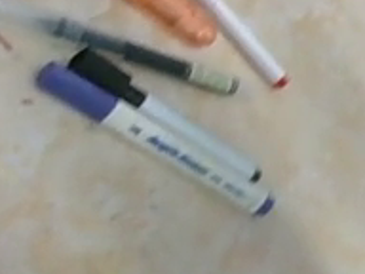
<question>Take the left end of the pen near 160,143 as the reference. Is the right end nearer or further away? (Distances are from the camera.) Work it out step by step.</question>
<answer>Ends: right 270,210; left 40,71
Axis, left to right (right, down, forward): (0.76, 0.52, 0.38)
Result: Further away.</answer>
